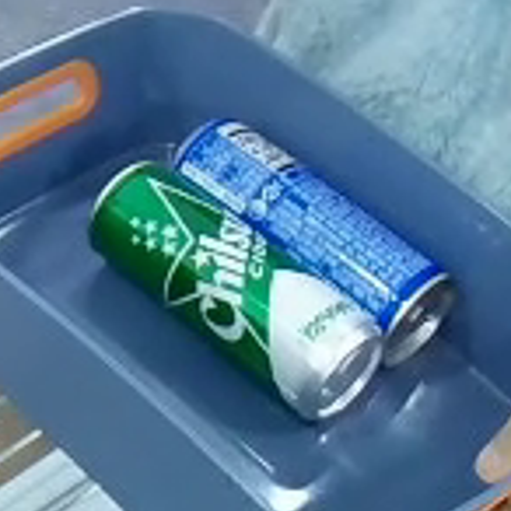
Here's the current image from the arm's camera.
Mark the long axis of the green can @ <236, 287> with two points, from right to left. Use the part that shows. <365, 390> and <102, 191>
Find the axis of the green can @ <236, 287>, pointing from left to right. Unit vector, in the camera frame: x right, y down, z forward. x=0.73, y=0.54, z=-0.41
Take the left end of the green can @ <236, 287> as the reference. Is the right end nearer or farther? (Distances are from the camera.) Nearer.
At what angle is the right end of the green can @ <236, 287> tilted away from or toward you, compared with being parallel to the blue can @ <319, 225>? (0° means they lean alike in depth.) 1 degree away.
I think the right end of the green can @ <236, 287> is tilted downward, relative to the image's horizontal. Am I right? Yes.
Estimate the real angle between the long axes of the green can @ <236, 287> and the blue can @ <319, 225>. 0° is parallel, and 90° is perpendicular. 2 degrees.
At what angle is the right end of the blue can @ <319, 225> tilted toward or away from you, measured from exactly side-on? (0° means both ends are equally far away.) 24 degrees toward.
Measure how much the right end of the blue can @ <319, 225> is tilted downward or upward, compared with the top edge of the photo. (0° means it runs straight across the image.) 38 degrees down.
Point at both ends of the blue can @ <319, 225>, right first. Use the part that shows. <441, 324> and <192, 132>
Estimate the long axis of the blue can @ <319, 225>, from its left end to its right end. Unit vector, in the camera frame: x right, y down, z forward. x=0.70, y=0.57, z=-0.43
